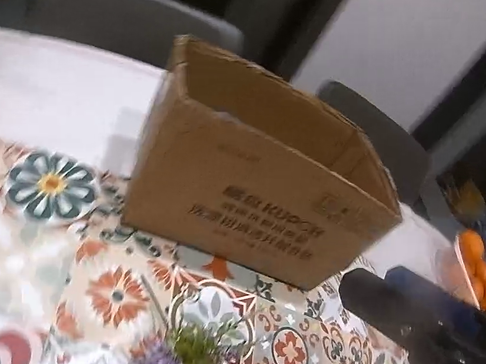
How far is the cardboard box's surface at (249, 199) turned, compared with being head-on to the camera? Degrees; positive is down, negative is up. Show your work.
Normal (right, down, forward): x=0.02, y=0.67, z=-0.75
Result: 45
